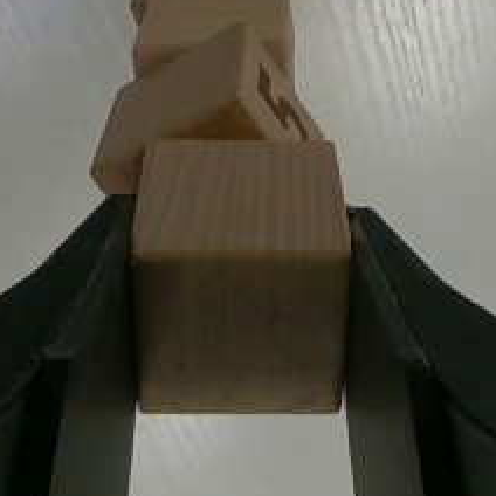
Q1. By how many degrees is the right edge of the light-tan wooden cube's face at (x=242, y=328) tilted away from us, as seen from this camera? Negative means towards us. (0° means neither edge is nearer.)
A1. -1

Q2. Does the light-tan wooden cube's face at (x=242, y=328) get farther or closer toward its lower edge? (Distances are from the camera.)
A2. Farther

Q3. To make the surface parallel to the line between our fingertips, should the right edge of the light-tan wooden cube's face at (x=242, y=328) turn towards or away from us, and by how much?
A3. Turn it away from us by 1°

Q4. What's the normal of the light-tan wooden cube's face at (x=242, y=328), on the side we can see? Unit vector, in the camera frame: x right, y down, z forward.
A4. x=-0.01, y=0.57, z=-0.82

